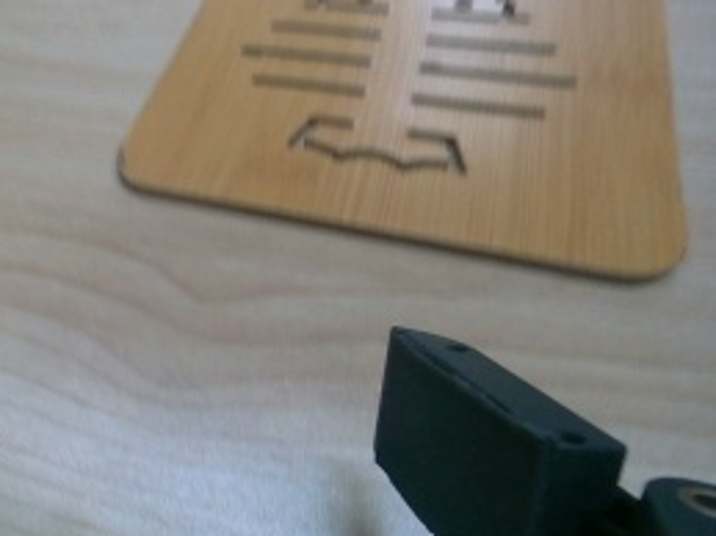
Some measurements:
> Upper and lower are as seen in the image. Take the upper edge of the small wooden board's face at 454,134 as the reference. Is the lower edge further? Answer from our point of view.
no
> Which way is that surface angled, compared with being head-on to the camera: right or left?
right
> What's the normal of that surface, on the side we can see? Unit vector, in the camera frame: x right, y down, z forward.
x=0.15, y=-0.61, z=-0.78
